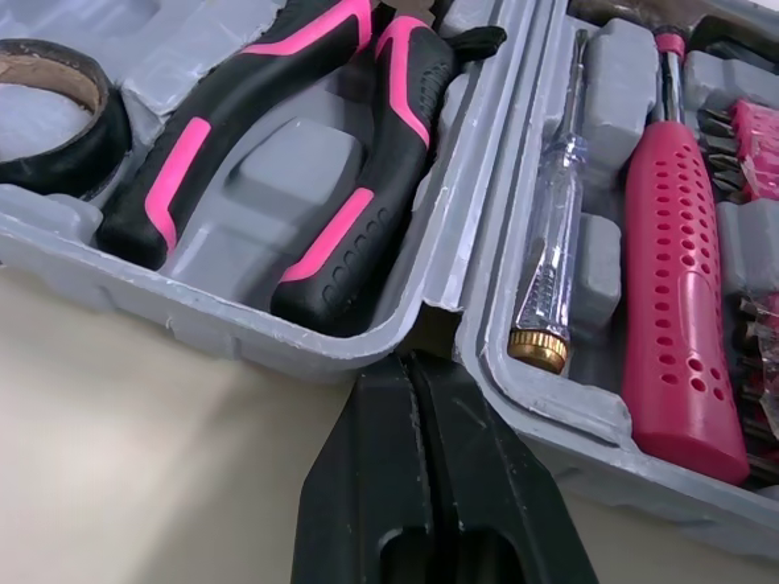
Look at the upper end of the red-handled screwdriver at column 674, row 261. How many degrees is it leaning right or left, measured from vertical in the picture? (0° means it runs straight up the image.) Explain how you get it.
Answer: Ends: upper column 660, row 32; lower column 686, row 480
Result: Left by 3°.
